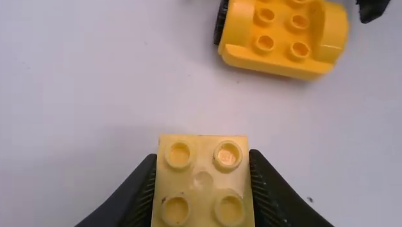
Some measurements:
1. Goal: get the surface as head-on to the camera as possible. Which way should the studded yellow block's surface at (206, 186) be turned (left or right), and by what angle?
Turn it left by 3 degrees.
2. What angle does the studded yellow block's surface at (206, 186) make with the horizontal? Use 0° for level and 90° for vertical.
4 degrees.
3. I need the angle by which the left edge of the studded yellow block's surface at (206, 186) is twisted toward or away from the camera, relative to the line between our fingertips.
Toward by 3 degrees.
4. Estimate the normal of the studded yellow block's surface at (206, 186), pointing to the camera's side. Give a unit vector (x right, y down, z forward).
x=0.04, y=-0.29, z=-0.96
